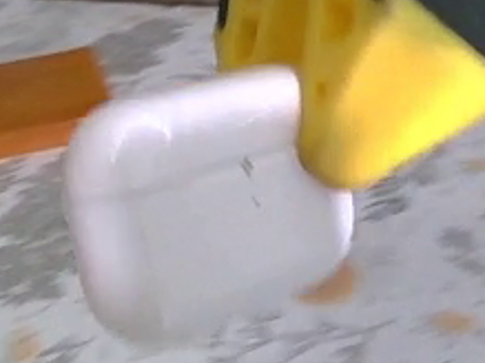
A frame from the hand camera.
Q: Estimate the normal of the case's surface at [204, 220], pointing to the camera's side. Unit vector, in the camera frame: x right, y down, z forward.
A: x=0.47, y=0.15, z=-0.87
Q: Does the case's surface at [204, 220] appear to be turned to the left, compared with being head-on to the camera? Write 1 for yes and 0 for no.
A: 0
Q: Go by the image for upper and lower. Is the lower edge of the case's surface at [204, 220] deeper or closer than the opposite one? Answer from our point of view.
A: Deeper
